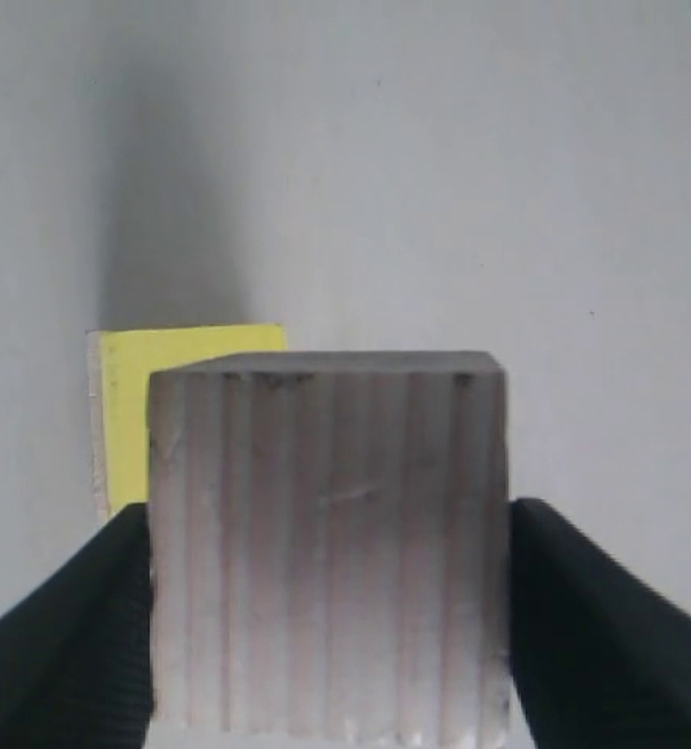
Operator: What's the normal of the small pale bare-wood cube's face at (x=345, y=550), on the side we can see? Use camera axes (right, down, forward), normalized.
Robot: (-0.09, 0.01, -1.00)
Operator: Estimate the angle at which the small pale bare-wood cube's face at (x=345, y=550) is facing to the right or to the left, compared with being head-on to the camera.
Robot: 5 degrees to the left
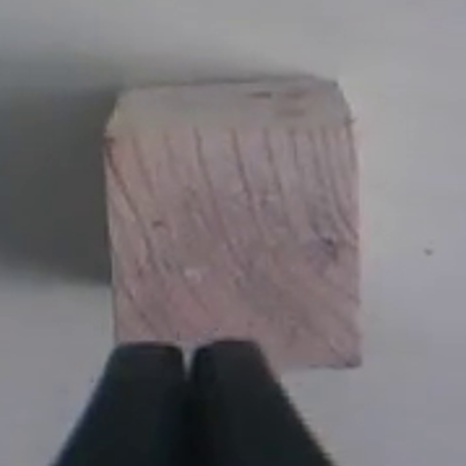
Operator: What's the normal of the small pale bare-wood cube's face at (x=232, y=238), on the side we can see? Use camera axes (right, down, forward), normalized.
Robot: (0.02, 0.27, -0.96)
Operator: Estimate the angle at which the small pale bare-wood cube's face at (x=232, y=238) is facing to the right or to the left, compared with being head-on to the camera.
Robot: 1 degree to the right
